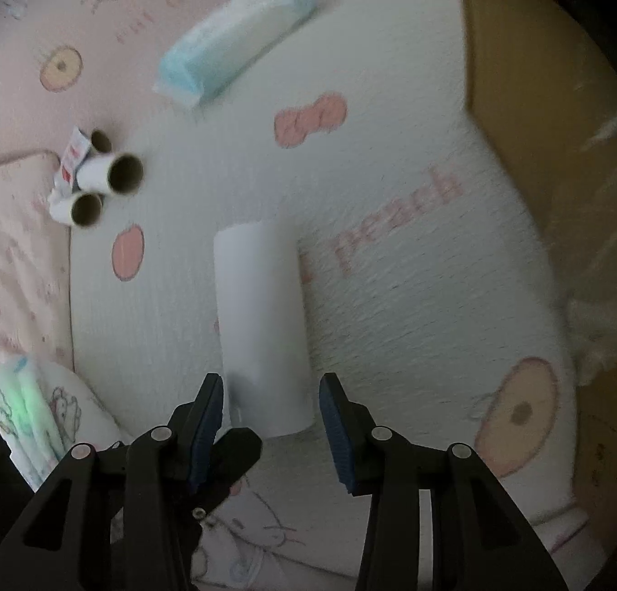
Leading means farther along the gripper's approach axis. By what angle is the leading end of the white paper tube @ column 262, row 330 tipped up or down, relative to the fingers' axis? up by 72°
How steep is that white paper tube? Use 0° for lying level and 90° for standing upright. 1°
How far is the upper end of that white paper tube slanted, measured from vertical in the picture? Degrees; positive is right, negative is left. -5
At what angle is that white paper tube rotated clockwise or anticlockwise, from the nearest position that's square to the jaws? anticlockwise by 5°
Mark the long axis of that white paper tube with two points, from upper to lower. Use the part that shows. column 253, row 222 and column 271, row 437
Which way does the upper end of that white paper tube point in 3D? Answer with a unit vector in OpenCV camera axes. (-0.09, -0.99, 0.09)
